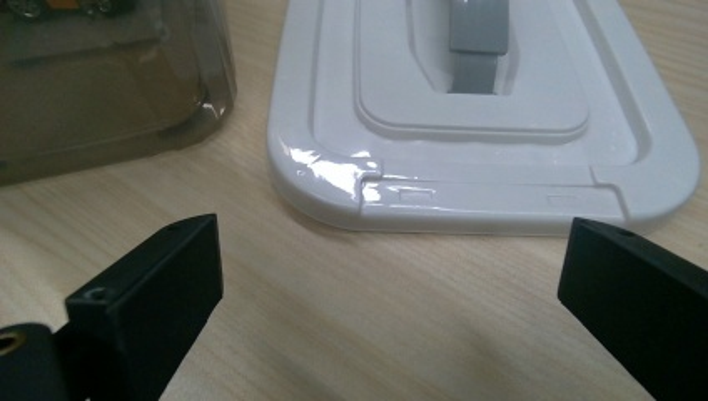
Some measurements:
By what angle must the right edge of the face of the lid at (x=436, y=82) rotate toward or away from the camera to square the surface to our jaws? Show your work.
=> Normal (right, down, forward): (0.02, -0.52, -0.86)
Line between the fingertips: (1.00, 0.01, 0.01)
Result: Turn it toward the camera by 1 degree.
